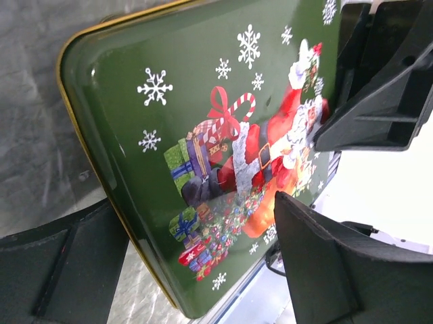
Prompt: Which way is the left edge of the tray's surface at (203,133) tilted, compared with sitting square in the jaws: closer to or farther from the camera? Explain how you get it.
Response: Normal (right, down, forward): (0.66, 0.32, -0.67)
Line between the fingertips: (1.00, 0.01, 0.00)
Result: Closer

